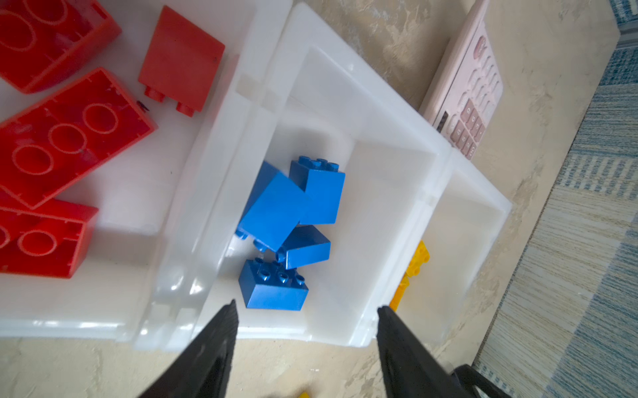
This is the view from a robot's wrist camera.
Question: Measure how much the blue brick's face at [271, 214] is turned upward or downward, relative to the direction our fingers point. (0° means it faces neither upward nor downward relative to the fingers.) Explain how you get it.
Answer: Normal (right, down, forward): (0.49, 0.30, -0.82)
Fingers: (-0.06, -0.47, 0.88)
Result: Up by 8 deg

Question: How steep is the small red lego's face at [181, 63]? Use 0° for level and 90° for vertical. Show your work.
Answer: Normal (right, down, forward): (0.48, 0.31, -0.82)
Up: (0.49, 0.31, -0.82)
Result: 1 deg

